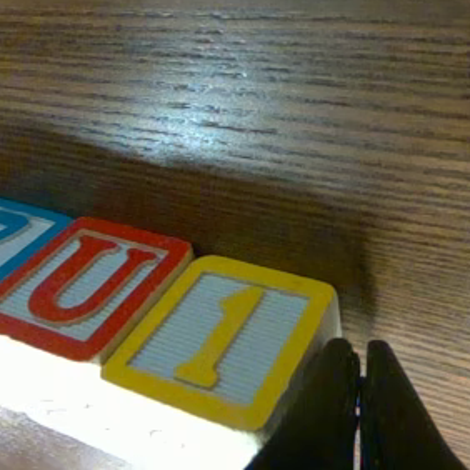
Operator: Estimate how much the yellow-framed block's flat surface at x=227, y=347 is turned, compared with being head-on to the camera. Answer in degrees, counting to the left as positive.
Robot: 14
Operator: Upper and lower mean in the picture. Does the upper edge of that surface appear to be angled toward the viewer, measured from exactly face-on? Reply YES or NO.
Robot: NO
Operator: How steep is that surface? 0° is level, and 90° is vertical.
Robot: 88°
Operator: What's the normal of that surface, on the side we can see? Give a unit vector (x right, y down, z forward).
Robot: (-0.18, -0.73, -0.66)
